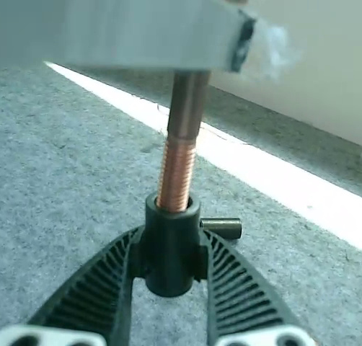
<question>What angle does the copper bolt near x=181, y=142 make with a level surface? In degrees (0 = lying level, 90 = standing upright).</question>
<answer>74°</answer>
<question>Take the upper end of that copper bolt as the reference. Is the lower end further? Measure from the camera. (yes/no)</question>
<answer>Yes</answer>
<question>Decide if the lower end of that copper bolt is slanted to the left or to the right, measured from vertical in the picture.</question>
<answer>Left</answer>
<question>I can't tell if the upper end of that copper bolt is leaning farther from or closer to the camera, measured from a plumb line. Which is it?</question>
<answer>Farther</answer>
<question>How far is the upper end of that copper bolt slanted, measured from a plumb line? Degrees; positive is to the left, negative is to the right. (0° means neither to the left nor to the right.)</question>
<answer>-4</answer>
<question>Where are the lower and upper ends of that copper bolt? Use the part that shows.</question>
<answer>x=169, y=212 and x=194, y=69</answer>
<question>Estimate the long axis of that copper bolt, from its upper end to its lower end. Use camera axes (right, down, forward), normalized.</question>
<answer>x=-0.16, y=0.92, z=0.36</answer>
